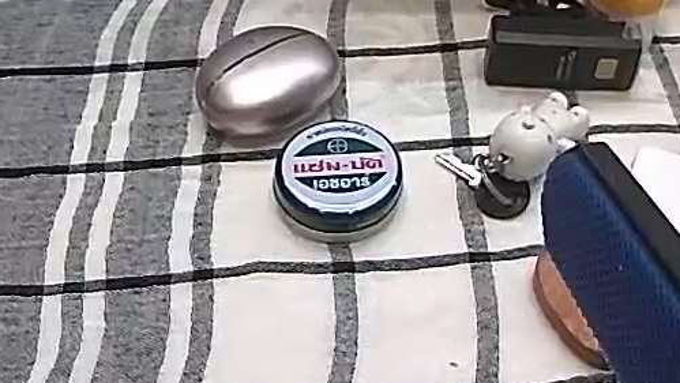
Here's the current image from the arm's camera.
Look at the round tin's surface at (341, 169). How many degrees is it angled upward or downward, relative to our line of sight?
37° up.
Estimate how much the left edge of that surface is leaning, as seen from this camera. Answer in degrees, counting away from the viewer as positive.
-3
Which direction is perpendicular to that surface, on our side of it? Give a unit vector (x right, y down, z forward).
x=0.04, y=-0.58, z=-0.81
